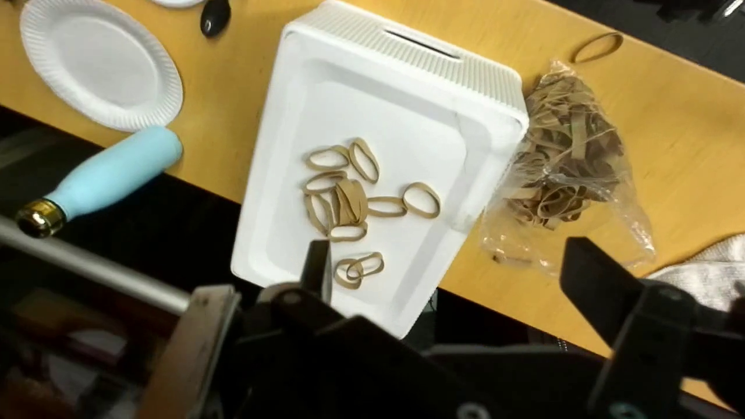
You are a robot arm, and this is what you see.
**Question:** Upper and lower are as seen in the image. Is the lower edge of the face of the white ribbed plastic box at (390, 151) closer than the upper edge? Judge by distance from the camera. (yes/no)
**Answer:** no

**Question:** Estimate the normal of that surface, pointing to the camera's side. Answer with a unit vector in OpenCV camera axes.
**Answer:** x=-0.18, y=0.48, z=-0.86

